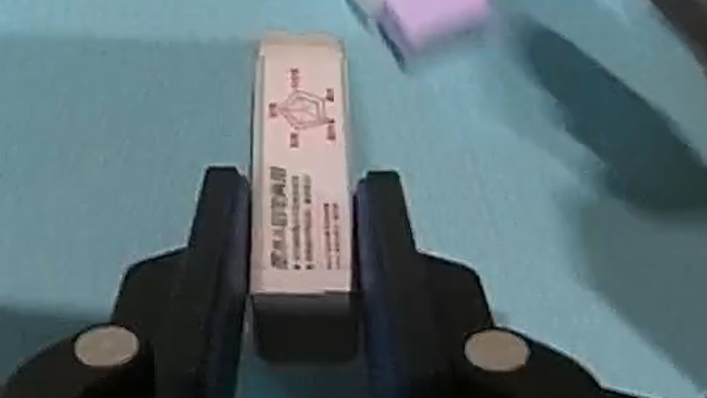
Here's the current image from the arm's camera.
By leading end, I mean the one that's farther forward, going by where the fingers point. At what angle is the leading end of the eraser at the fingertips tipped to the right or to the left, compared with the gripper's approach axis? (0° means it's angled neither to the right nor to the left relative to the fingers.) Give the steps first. Ends: upper column 299, row 33; lower column 305, row 358
Axis, lower to upper (right, down, forward): [-0.05, -0.87, 0.49]
Fingers: [-0.06, -0.50, 0.86]
Result: 1° to the left
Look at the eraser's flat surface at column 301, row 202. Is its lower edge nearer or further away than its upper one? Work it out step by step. Normal (right, down, forward): [-0.10, -0.50, -0.86]
Result: Nearer
